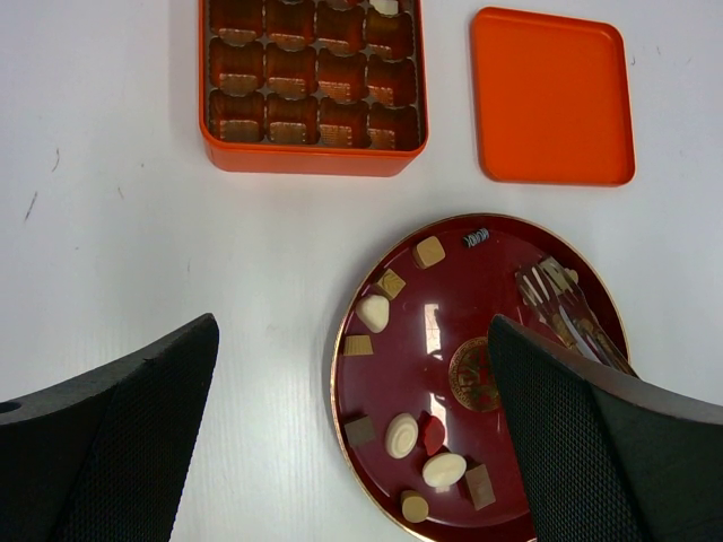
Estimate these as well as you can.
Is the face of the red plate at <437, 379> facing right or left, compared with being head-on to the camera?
Right
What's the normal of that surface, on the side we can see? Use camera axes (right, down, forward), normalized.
[0.25, -0.11, -0.96]
